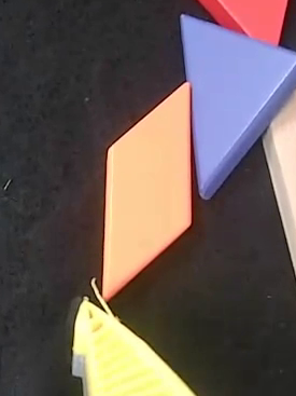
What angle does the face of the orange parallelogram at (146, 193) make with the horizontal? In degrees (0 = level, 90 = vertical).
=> 18°
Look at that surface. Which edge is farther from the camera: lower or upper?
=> Upper
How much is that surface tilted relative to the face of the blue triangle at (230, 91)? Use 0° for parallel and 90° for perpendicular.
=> 16°
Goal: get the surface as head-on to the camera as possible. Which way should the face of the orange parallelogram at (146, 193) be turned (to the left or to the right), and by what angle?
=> Turn it right by 15°
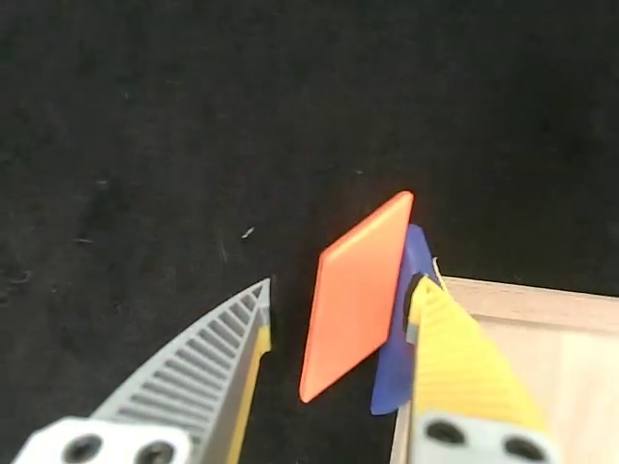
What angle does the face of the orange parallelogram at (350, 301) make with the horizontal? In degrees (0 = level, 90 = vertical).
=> 10°
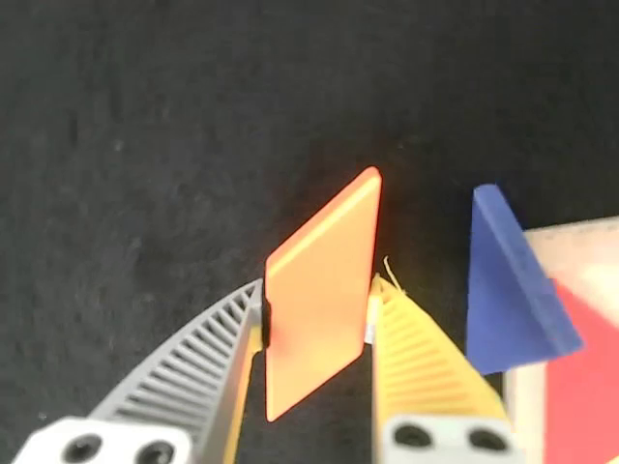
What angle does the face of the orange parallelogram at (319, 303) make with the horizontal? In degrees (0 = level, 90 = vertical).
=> 9°
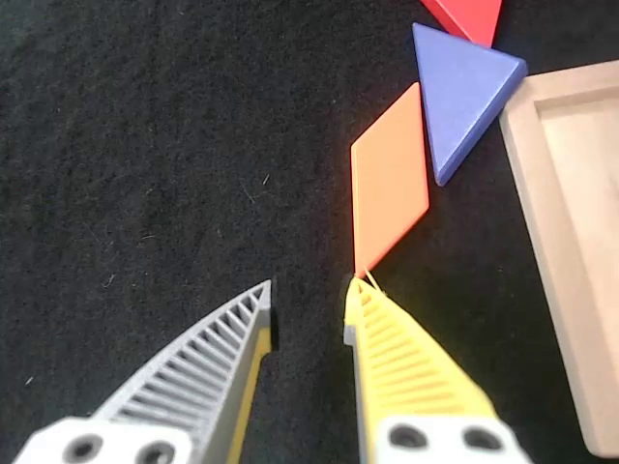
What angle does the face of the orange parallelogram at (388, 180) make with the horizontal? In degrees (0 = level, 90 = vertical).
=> 5°
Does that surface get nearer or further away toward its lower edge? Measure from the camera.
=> Nearer
